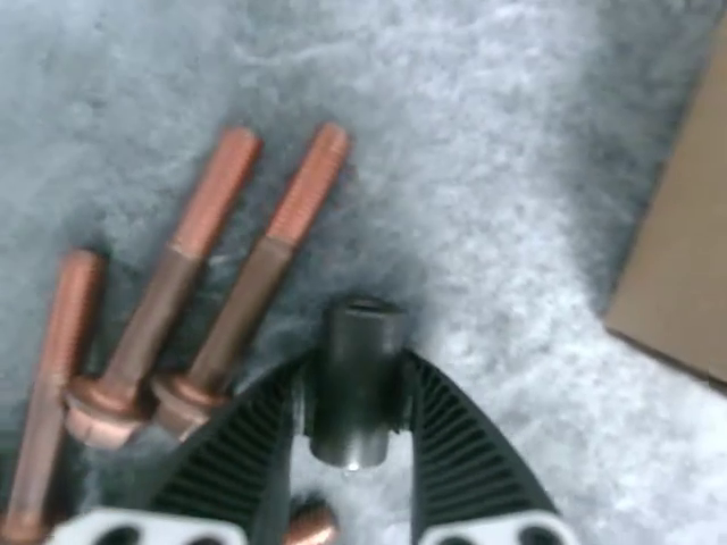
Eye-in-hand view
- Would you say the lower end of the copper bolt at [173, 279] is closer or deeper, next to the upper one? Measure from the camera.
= Deeper
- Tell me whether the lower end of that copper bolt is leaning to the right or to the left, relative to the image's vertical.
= To the left
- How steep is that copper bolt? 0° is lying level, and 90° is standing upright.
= 5°
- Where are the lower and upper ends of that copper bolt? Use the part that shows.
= [89, 445] and [248, 131]
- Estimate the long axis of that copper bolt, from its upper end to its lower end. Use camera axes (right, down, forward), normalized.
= x=-0.47, y=0.88, z=0.09
